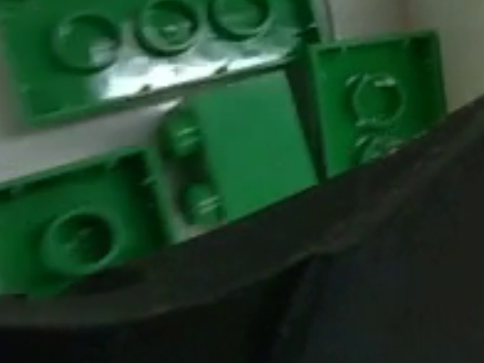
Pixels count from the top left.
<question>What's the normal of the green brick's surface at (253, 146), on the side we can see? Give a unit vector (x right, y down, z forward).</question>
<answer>(0.17, -0.03, -0.98)</answer>
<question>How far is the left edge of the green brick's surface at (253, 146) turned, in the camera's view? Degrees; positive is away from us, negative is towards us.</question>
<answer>-10</answer>
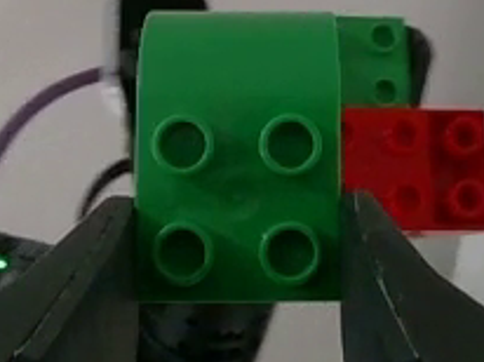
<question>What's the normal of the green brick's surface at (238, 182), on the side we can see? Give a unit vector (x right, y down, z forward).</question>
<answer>(-0.04, -0.06, -1.00)</answer>
